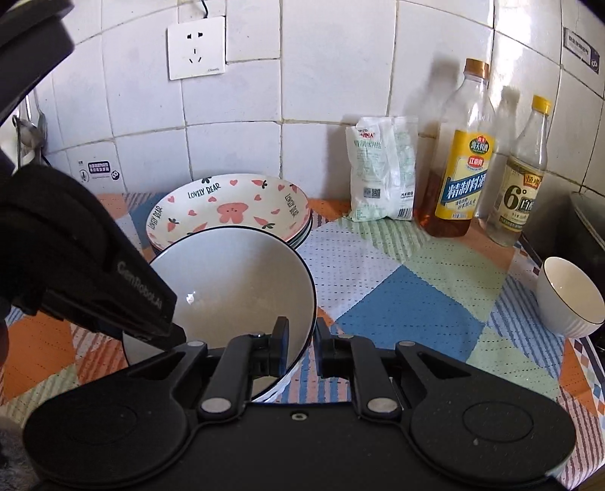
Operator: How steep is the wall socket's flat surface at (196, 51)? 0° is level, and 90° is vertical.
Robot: 90°
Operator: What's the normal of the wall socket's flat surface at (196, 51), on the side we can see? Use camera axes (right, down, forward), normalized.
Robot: [-0.06, 0.60, -0.80]
